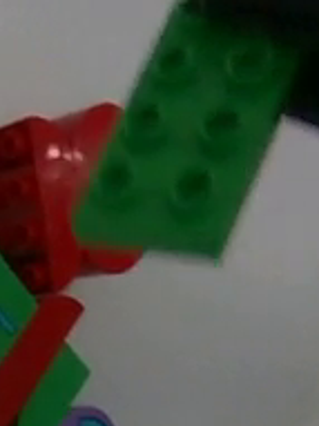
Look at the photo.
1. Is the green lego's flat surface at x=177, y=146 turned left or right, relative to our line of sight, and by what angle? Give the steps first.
Normal (right, down, forward): (-0.01, -0.56, -0.83)
Result: 0°
